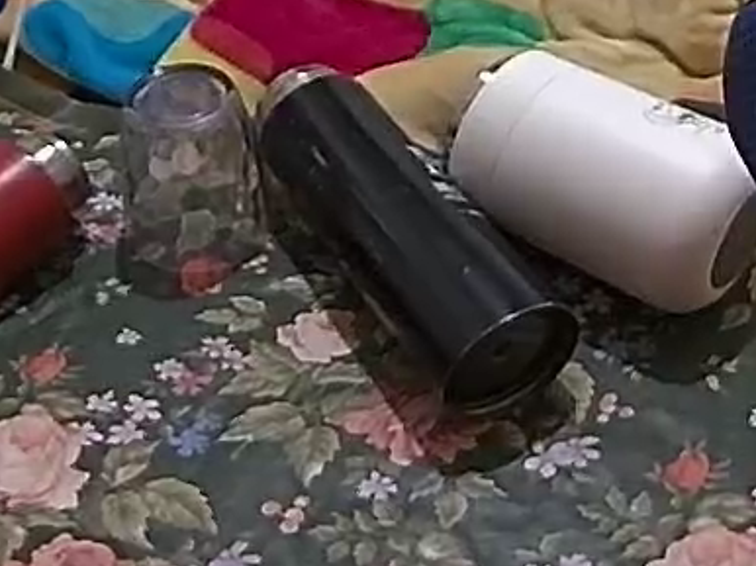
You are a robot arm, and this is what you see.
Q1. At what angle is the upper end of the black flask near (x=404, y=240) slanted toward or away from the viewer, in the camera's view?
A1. 41 degrees away from the viewer

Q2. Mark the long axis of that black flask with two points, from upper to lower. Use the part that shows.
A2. (x=272, y=84) and (x=538, y=392)

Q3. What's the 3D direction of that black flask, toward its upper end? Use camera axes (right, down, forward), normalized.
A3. [-0.48, -0.62, 0.62]

